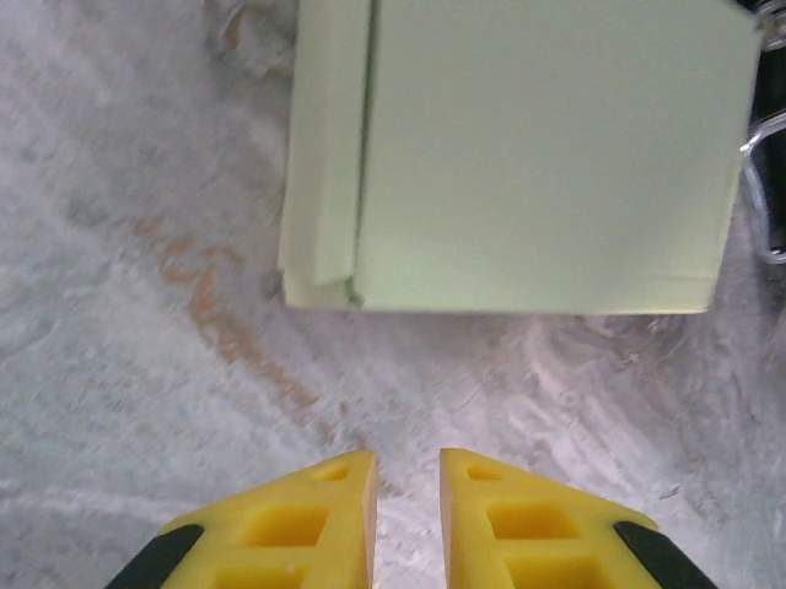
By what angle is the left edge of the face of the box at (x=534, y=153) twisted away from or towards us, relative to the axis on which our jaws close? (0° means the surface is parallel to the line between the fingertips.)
towards us by 30°
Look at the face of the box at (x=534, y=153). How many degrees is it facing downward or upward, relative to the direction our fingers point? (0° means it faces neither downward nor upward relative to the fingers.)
upward by 16°
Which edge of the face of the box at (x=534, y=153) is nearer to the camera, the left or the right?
the left edge
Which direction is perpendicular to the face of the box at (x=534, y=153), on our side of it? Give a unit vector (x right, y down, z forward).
[0.48, 0.14, -0.87]
